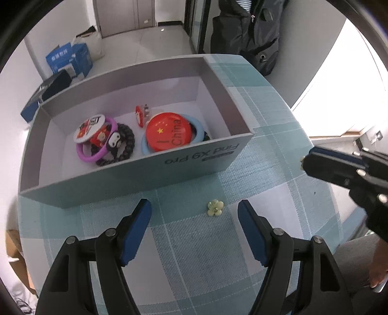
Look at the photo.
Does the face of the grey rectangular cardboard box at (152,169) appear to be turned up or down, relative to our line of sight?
Down.
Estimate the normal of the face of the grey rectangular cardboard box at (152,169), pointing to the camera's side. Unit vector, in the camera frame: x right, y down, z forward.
(0.29, 0.88, -0.39)
